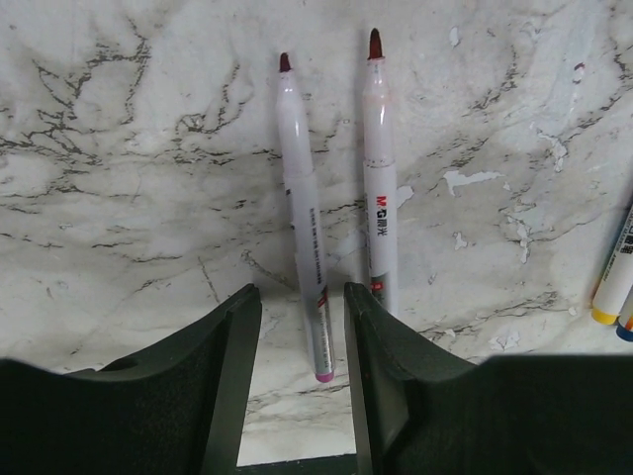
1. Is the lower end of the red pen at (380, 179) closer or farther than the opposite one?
farther
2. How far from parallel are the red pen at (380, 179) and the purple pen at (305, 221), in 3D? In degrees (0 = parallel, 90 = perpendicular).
5°
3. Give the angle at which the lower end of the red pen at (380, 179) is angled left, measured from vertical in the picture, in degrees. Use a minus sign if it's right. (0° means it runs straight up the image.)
-3
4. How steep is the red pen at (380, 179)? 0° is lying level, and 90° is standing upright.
1°
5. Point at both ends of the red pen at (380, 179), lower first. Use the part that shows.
(386, 315) and (372, 29)
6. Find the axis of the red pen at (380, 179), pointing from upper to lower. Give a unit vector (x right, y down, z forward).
x=0.14, y=0.80, z=0.58
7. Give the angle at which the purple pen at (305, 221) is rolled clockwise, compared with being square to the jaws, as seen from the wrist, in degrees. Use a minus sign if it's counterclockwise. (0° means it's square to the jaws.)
-6
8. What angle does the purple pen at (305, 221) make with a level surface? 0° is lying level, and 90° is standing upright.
3°
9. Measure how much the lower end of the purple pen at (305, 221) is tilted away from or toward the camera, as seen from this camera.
35° away
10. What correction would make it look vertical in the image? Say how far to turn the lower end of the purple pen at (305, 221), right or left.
turn it 7° left
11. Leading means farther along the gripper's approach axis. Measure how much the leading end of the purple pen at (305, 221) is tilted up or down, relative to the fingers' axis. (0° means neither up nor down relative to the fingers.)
72° up
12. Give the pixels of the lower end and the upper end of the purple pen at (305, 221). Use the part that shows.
(326, 382) and (283, 52)
